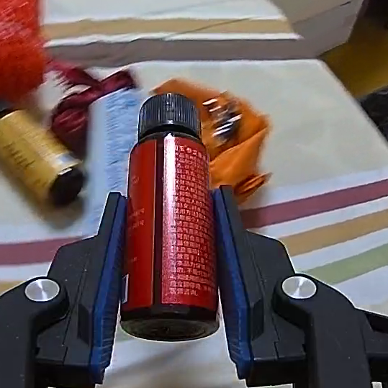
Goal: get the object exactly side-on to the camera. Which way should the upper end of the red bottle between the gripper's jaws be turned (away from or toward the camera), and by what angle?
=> turn it toward the camera by 30°
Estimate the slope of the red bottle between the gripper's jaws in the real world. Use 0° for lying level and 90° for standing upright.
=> 6°
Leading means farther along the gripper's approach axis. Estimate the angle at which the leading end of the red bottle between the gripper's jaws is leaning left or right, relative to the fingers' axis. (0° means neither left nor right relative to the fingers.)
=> left by 2°
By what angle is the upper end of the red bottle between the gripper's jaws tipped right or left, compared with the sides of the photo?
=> left by 2°
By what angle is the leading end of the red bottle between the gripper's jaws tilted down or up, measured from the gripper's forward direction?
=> up by 31°
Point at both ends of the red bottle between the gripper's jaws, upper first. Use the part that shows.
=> (166,94) and (175,341)
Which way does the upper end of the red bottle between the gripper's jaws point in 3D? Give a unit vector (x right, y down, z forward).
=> x=-0.06, y=-0.86, z=0.51
